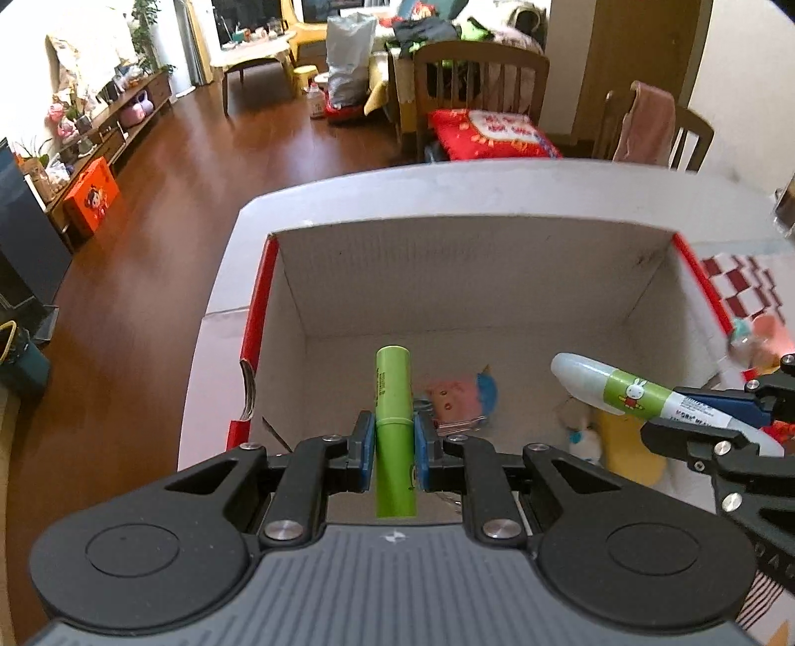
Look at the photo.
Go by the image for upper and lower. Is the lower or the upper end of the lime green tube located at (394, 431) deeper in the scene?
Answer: Upper
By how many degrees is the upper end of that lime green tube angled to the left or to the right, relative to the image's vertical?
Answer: Left by 1°
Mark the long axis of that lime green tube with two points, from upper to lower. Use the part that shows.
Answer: (393, 346) and (396, 516)
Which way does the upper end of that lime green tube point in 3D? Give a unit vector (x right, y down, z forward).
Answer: (-0.02, -0.66, 0.76)
